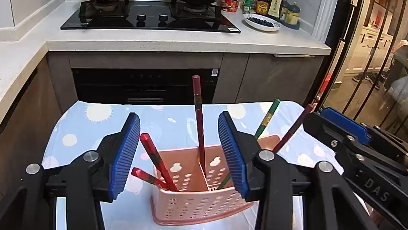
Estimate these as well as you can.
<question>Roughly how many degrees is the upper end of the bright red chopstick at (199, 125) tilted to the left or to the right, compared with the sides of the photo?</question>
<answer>Left by 5°</answer>
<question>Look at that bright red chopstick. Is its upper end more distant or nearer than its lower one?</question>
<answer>Nearer</answer>
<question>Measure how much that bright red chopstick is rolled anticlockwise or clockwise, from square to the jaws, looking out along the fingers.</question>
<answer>Anticlockwise by 7°</answer>
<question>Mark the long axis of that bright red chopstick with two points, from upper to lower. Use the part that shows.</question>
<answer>(195, 75) and (203, 174)</answer>
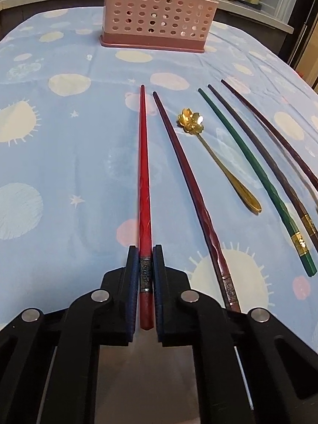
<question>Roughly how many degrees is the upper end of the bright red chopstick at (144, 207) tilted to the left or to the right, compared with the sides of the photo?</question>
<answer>Left by 1°</answer>
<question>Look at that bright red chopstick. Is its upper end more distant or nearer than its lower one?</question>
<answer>More distant</answer>
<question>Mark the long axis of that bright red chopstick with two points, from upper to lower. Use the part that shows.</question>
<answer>(142, 85) and (147, 329)</answer>
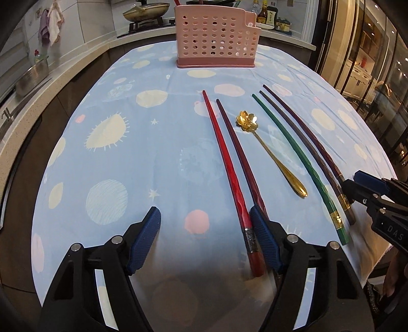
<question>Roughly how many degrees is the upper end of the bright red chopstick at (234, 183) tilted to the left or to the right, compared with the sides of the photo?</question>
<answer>Left by 17°</answer>
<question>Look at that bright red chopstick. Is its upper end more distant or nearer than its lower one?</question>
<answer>More distant</answer>
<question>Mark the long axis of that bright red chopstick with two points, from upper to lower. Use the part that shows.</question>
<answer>(203, 90) and (259, 276)</answer>
